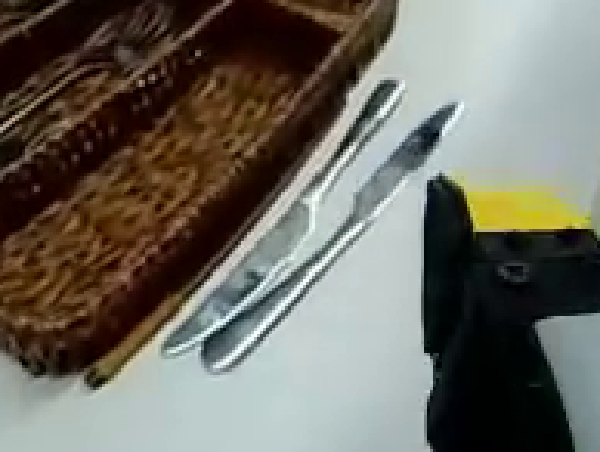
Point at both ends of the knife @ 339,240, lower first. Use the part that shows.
208,367 and 452,98

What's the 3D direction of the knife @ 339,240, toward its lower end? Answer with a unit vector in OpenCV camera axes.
[-0.59, 0.60, -0.54]

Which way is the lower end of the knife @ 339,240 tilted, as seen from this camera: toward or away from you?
toward

